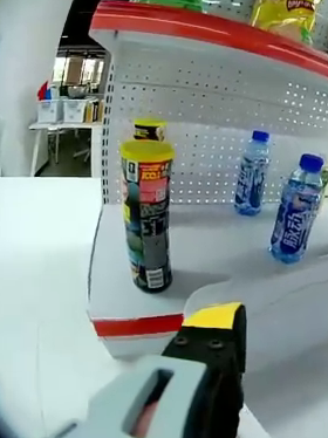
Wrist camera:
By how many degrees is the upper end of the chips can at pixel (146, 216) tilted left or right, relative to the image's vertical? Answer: 2° left
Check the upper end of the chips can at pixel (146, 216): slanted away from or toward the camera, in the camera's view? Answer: toward
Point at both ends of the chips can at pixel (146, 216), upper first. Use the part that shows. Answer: (148, 140) and (154, 292)
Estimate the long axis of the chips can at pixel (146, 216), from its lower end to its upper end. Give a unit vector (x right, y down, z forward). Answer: (0.01, -0.85, -0.53)
